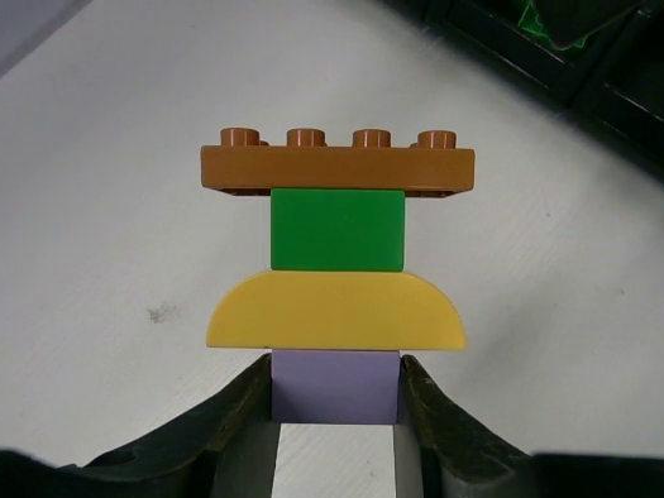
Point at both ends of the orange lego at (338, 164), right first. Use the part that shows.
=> (474, 164) and (201, 164)
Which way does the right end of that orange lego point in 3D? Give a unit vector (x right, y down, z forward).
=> x=1.00, y=-0.01, z=-0.02
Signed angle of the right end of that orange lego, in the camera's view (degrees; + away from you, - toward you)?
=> -1
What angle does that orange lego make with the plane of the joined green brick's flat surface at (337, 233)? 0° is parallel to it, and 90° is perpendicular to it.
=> 0°.
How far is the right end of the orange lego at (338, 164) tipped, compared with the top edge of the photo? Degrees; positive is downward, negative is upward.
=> 0
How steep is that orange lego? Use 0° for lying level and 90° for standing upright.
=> 6°.
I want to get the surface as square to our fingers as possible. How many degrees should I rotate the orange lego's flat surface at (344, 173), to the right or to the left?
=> Turn it 1° left.
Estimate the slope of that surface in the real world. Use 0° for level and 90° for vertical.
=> 23°.
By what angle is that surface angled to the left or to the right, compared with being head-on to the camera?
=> 0°.
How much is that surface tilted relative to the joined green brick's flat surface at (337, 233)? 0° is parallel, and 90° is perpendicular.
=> 3°.
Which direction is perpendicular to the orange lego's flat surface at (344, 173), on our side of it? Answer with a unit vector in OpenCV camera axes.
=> x=-0.03, y=0.01, z=-1.00
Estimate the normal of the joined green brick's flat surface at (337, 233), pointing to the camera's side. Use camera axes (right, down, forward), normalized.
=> x=-0.03, y=-0.04, z=-1.00
